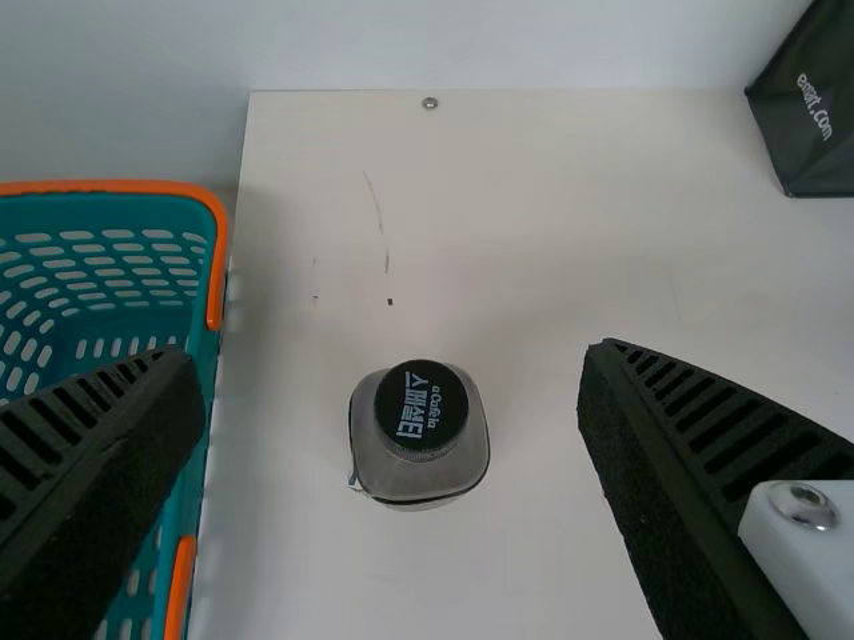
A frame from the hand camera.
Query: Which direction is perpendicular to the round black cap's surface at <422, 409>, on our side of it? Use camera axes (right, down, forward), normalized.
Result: [0.02, -0.37, -0.93]
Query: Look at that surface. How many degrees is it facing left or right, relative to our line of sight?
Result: 1° right
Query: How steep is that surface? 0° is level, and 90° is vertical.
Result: 1°
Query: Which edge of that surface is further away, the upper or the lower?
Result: the upper edge
